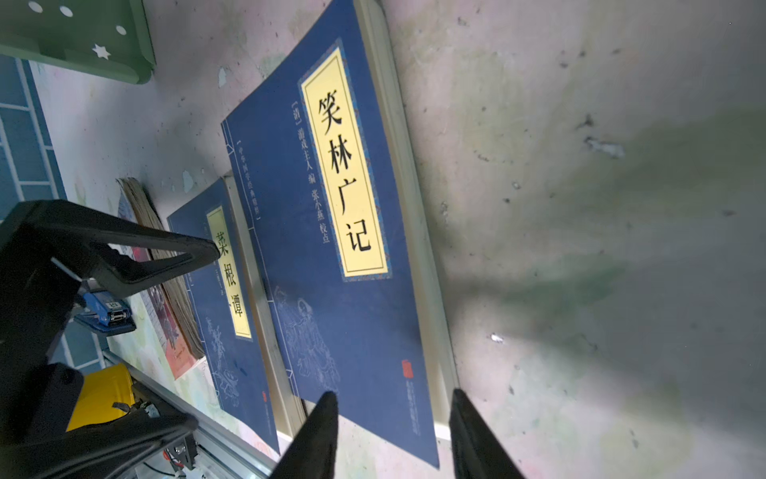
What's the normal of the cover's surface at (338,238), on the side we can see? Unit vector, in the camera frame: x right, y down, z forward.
(-0.59, 0.15, -0.79)
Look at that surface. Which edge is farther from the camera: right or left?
Left.
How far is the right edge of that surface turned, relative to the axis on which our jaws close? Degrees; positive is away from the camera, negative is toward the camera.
-36
